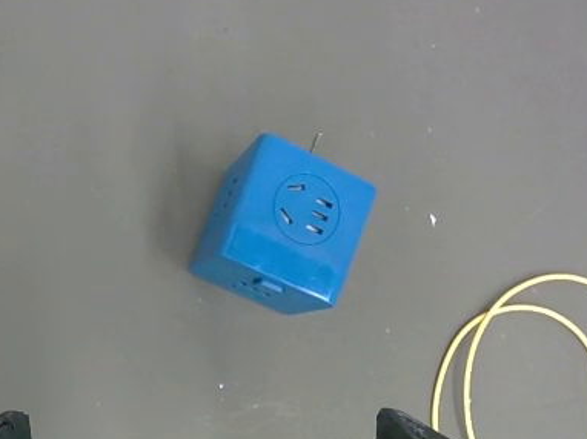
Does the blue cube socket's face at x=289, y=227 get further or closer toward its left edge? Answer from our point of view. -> closer
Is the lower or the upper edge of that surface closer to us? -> lower
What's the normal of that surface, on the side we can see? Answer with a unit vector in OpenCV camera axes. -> [0.37, -0.22, -0.90]
